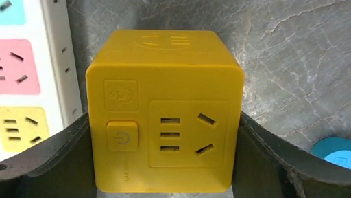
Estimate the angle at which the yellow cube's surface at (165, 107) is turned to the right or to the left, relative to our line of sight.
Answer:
1° to the right
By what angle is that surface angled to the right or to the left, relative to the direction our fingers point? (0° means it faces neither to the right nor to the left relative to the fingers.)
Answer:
2° to the right
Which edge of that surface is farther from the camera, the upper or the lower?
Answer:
the lower edge
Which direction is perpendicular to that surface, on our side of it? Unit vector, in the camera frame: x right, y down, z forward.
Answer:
(0.05, 0.38, -0.92)
